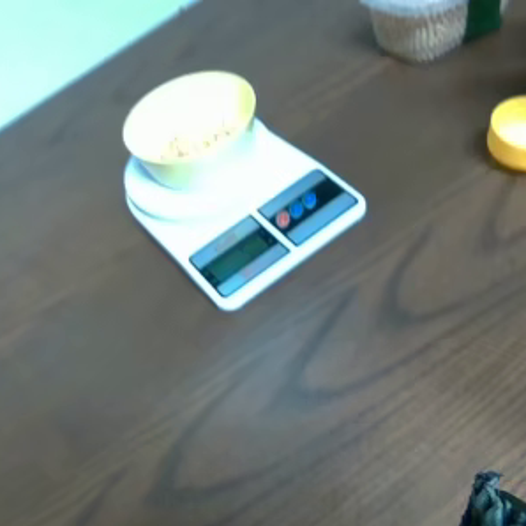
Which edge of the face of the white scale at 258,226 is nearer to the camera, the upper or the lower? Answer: the lower edge
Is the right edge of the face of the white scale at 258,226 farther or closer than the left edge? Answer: closer
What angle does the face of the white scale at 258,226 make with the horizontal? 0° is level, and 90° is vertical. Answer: 7°
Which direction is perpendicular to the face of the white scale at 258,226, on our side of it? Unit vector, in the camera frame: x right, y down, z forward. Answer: (-0.13, -0.58, -0.81)
